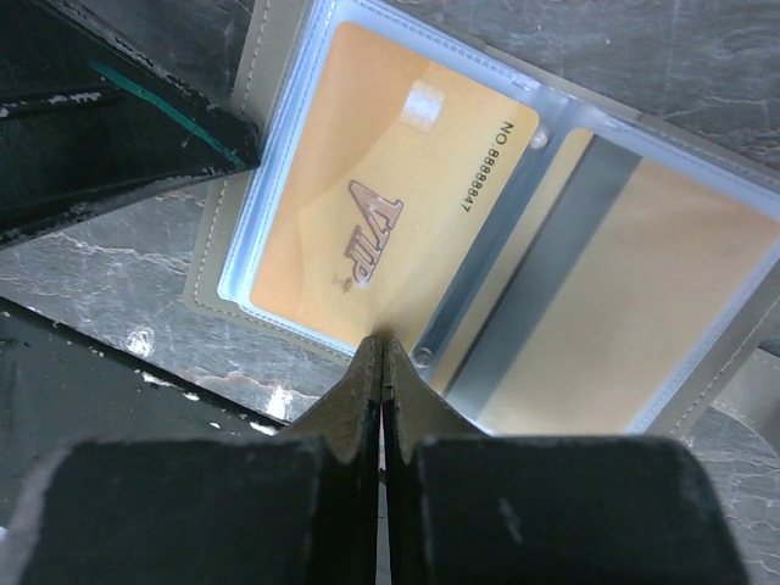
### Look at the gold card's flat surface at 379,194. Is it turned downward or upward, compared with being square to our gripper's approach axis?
Upward

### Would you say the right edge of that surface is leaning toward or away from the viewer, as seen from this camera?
Toward the viewer

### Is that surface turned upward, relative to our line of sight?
No

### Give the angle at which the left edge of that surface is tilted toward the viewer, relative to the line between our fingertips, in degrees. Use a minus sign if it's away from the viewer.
-11

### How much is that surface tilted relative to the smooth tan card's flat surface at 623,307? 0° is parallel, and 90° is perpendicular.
2°

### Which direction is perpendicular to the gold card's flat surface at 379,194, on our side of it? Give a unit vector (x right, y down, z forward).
[-0.17, 0.37, -0.91]

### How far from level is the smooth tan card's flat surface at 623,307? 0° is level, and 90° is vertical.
3°

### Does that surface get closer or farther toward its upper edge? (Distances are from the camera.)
Closer

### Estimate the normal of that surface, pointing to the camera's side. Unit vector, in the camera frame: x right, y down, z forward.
[-0.16, 0.34, -0.93]

